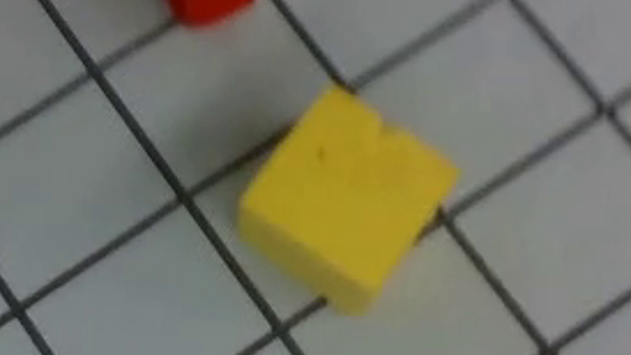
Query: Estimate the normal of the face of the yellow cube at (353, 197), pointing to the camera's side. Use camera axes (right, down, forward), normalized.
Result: x=0.04, y=-0.35, z=-0.94
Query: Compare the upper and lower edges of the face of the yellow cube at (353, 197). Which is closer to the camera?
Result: The lower edge
